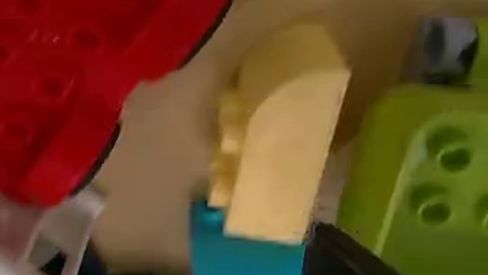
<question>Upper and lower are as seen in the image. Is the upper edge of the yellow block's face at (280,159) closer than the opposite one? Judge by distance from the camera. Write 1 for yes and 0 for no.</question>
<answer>1</answer>
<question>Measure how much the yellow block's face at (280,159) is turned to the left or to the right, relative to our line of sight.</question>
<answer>right by 6°</answer>
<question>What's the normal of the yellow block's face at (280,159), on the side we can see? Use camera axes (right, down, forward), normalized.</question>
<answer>x=0.03, y=0.48, z=-0.88</answer>
